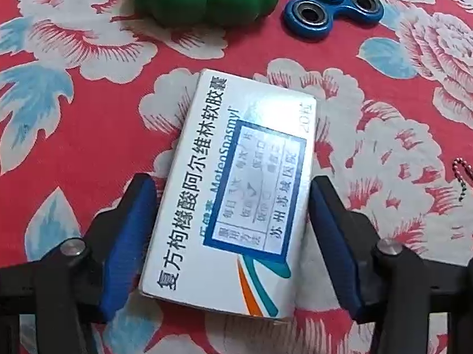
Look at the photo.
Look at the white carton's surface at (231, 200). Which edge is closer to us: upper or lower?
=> lower
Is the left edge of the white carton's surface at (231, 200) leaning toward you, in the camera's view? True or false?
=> true
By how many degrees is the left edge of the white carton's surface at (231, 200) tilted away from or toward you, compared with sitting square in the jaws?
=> 8 deg toward
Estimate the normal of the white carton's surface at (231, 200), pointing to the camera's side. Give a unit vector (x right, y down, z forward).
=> (0.15, -0.30, -0.94)
